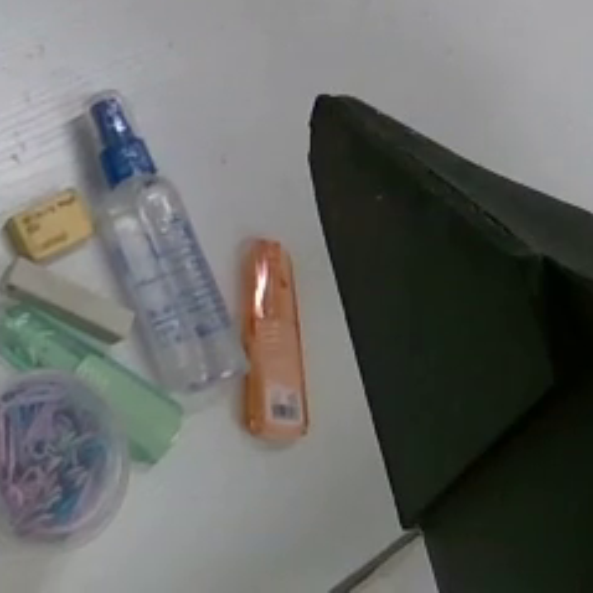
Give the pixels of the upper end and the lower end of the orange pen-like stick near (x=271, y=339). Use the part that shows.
(x=266, y=239) and (x=277, y=445)
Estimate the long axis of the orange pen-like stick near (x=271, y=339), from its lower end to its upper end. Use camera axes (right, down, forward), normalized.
x=-0.04, y=-0.96, z=0.27
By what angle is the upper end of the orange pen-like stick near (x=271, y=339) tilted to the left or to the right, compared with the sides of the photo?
Left by 3 degrees.
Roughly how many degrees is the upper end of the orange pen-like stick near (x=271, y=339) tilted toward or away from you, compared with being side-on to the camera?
Away by 14 degrees.
